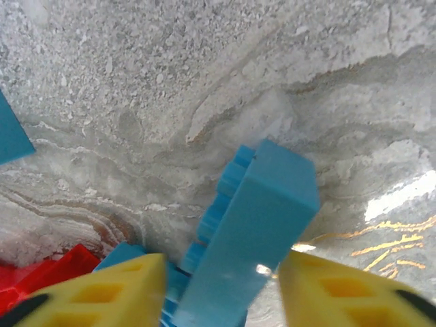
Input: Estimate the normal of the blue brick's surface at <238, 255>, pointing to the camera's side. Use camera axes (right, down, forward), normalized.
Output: x=-0.25, y=0.40, z=-0.88
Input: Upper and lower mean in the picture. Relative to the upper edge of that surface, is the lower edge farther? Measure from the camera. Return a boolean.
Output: true
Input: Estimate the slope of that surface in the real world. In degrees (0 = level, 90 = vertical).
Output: 4 degrees
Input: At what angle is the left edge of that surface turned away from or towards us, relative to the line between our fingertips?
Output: away by 15 degrees
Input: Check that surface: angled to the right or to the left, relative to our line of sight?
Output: left
